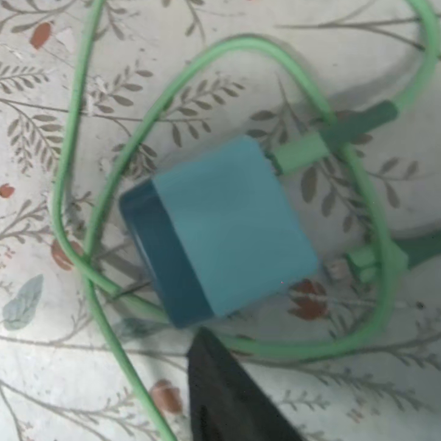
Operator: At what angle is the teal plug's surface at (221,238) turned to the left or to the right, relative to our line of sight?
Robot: 6° to the right.
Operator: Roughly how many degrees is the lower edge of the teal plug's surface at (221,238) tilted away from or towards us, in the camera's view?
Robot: 7° away from us.
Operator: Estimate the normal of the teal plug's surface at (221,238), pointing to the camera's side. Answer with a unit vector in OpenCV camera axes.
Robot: [0.10, 0.08, -0.99]
